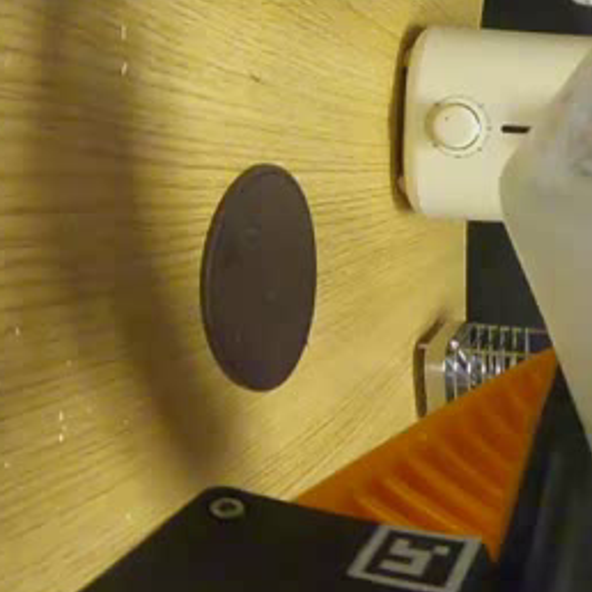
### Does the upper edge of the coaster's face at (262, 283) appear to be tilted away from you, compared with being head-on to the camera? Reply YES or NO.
NO

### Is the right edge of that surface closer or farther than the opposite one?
Farther

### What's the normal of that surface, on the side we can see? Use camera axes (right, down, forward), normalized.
(0.90, 0.11, -0.41)

